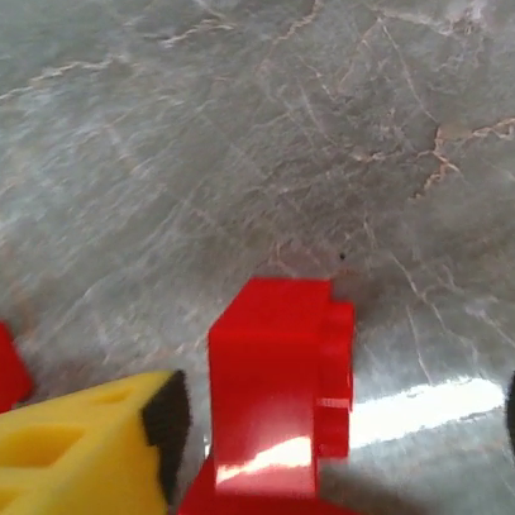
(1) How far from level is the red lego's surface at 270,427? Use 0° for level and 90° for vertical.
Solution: 1 deg
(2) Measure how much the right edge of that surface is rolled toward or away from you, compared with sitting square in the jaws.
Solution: Toward me by 4 deg
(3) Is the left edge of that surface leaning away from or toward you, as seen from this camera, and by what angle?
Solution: Away from me by 14 deg
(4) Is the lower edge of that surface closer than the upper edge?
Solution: No
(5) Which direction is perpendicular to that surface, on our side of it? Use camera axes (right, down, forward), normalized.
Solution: x=-0.24, y=0.24, z=-0.94
